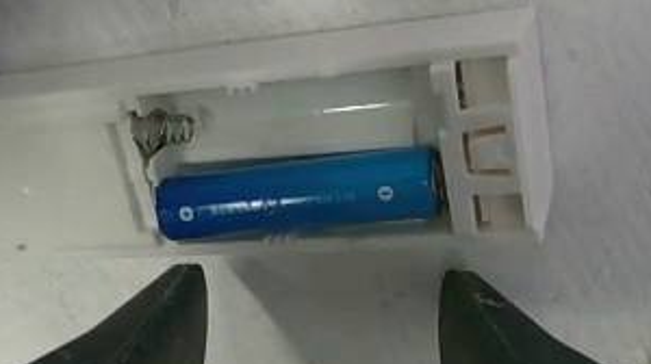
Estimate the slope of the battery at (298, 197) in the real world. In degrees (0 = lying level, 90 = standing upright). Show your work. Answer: Ends: right (437, 180); left (156, 215)
Axis, left to right (right, down, forward): (0.96, -0.12, -0.27)
Up: (-0.29, 0.40, -0.87)
Result: 5 deg
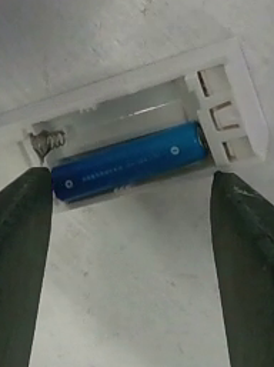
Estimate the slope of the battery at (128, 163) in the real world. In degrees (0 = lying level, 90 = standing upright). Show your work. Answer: Ends: right (203, 139); left (52, 188)
Axis, left to right (right, down, forward): (0.94, -0.30, -0.18)
Up: (-0.25, 0.44, -0.86)
Result: 12 deg
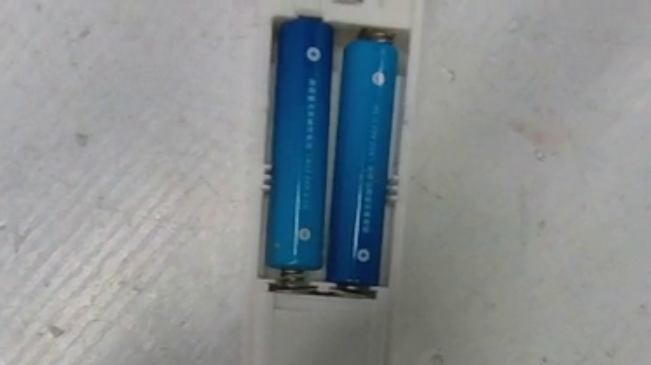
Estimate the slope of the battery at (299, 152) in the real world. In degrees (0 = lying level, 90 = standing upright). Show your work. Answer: Ends: lower (294, 271); upper (305, 17)
Axis, upper to lower (right, down, forward): (-0.04, 0.97, -0.23)
Up: (0.14, -0.16, -0.98)
Result: 4 deg
